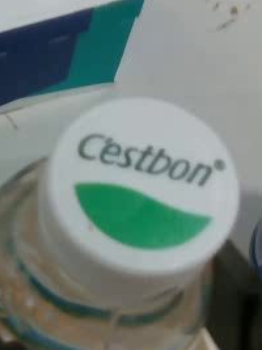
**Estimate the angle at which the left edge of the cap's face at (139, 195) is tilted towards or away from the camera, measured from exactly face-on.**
12° towards the camera

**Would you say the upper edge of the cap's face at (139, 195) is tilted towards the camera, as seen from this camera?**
No

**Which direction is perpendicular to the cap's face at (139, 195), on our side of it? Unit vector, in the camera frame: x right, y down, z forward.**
[0.17, -0.47, -0.87]

